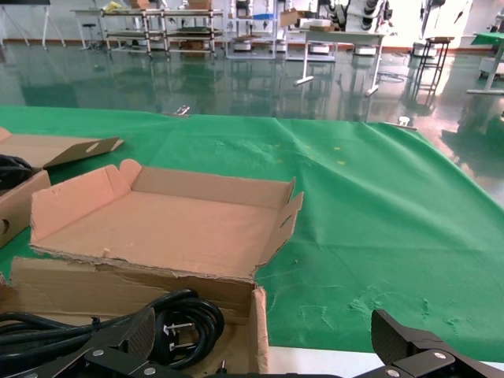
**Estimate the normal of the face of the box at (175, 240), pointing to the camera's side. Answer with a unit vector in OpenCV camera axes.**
(0.04, -0.94, -0.34)

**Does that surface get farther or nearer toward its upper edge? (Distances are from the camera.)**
Farther.

